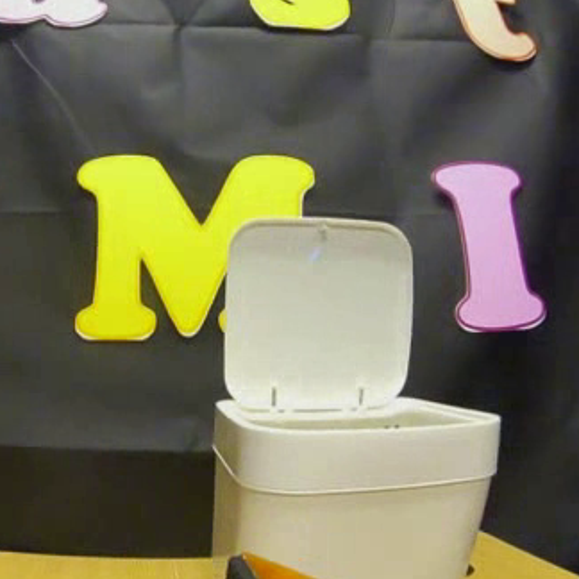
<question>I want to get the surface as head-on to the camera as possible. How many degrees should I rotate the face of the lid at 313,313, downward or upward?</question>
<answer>0 deg.</answer>
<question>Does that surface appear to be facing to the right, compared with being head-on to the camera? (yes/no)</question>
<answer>Yes.</answer>
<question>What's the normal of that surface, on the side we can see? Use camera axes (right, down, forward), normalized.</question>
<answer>(0.27, -0.05, -0.96)</answer>
